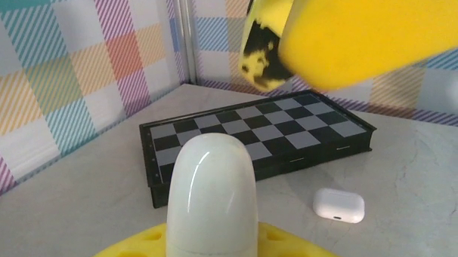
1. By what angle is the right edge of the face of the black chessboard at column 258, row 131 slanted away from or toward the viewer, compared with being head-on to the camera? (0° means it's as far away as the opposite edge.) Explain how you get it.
Normal (right, down, forward): [-0.06, -0.86, -0.51]
Result: 1° toward
